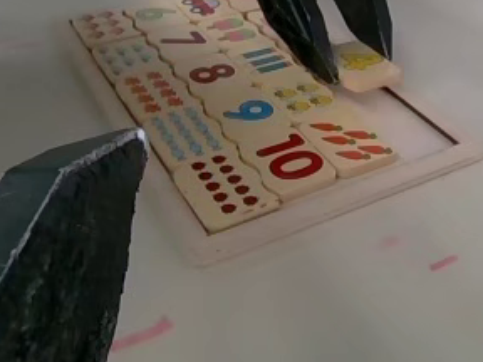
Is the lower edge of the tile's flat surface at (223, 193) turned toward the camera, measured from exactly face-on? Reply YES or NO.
YES
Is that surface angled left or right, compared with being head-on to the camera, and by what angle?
left by 4°
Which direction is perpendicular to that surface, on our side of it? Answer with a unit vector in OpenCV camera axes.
(-0.03, -0.75, -0.66)
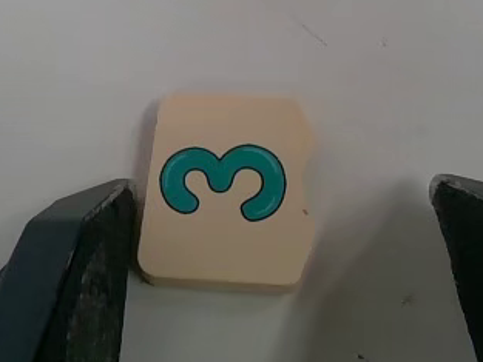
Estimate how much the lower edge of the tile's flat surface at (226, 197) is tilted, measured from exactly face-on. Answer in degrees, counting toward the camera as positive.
25
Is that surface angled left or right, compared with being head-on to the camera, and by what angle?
right by 2°
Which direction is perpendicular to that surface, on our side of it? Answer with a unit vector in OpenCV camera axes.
(0.05, -0.44, -0.90)
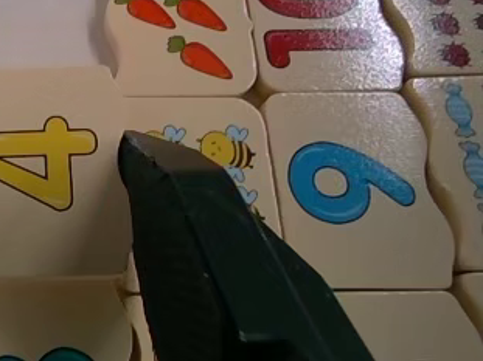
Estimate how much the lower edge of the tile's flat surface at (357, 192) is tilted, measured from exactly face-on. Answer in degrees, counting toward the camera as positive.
16
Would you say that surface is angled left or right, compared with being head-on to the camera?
right
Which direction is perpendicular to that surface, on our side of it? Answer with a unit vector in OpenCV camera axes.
(0.30, -0.26, -0.92)
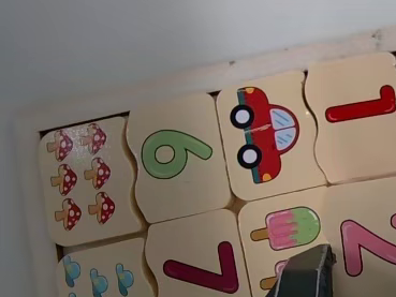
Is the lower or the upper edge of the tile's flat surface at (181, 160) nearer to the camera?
the lower edge
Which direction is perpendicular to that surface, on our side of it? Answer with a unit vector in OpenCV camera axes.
(-0.37, -0.24, -0.89)
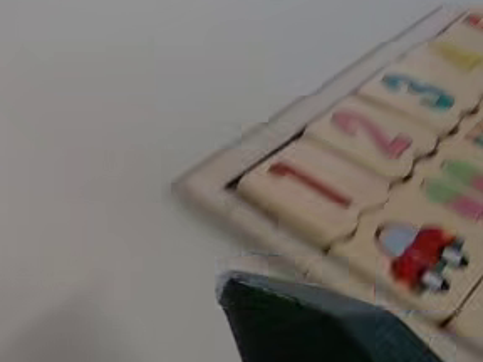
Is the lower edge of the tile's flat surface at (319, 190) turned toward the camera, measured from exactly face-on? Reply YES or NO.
YES
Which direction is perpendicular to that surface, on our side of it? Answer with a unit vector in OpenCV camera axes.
(0.34, -0.74, -0.58)
